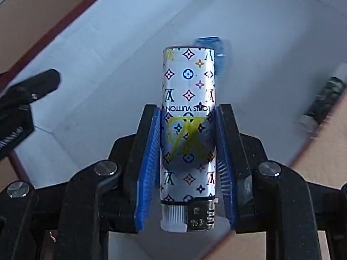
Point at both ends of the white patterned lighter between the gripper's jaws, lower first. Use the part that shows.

190,231 and 187,46

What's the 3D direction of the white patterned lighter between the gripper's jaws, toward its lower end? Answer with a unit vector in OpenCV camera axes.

(0.00, 0.99, -0.11)

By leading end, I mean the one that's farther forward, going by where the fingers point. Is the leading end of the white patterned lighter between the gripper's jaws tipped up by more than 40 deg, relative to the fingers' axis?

yes

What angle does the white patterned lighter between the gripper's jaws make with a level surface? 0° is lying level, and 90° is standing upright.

8 deg

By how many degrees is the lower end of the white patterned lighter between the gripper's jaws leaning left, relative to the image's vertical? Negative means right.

-1

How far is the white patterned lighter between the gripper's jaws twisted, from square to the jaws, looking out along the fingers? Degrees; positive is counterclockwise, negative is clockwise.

1

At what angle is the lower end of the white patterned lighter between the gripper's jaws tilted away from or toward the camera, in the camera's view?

5 deg toward the camera

